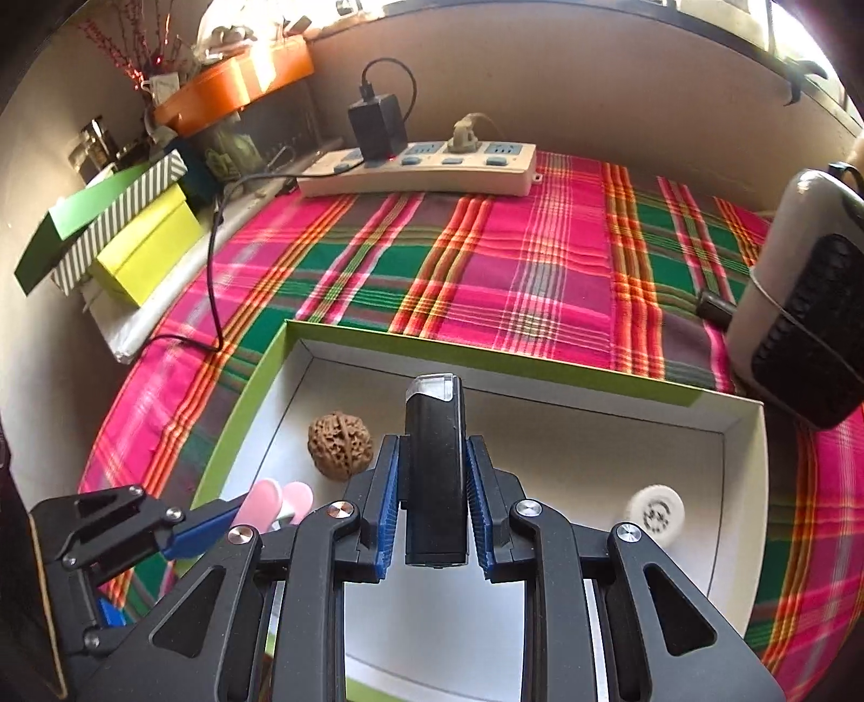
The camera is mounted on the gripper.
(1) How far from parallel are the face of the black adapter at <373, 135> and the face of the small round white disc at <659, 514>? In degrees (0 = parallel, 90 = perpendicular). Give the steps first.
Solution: Normal (right, down, forward): (-0.27, 0.80, -0.54)
Other normal: (-0.22, -0.55, -0.81)
Result: 87 degrees.
